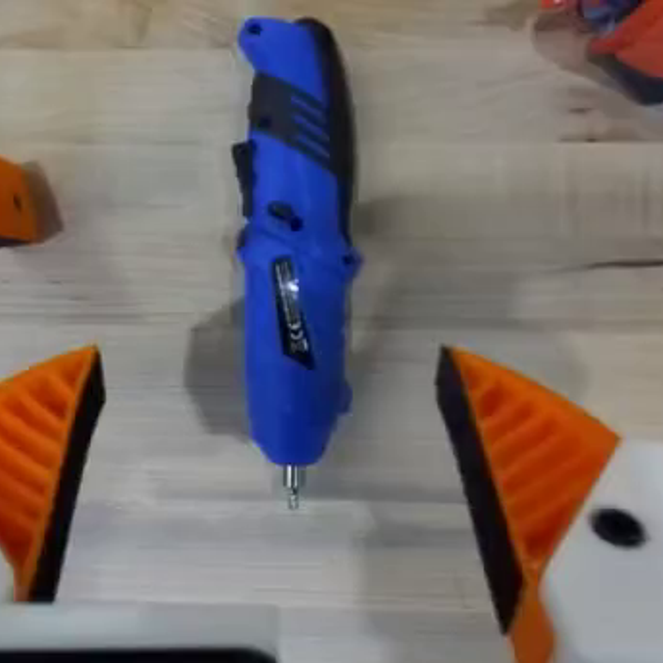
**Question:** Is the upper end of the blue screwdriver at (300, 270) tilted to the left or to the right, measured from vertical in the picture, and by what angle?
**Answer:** 1° right

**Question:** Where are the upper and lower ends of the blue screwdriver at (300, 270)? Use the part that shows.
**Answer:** (304, 17) and (296, 507)

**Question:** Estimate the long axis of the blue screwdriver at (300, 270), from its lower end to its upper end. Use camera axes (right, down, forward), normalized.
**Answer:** x=0.02, y=-1.00, z=-0.03

